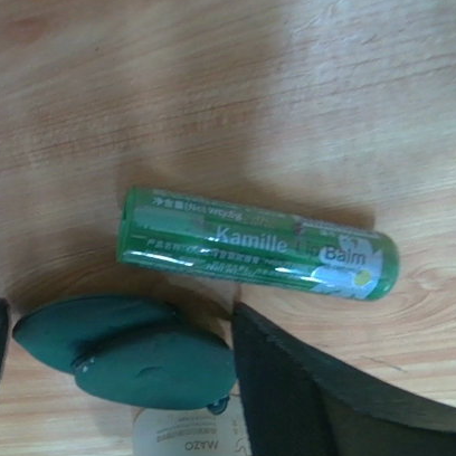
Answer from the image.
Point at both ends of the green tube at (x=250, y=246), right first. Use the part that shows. (x=398, y=274) and (x=120, y=220)
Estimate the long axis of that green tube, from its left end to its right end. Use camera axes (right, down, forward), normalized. x=0.94, y=0.19, z=0.28
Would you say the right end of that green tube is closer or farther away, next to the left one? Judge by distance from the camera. farther away
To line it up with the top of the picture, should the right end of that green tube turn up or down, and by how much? turn it 11 degrees up
